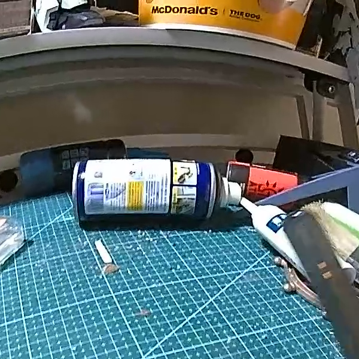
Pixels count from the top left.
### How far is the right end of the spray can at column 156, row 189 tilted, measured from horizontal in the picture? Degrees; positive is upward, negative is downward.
-2

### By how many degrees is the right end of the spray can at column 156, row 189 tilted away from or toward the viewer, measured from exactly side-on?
Away from the viewer by 5 deg.

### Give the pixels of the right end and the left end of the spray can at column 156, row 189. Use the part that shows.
column 241, row 196 and column 71, row 190

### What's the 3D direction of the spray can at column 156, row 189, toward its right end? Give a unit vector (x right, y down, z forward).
[0.99, 0.08, 0.13]

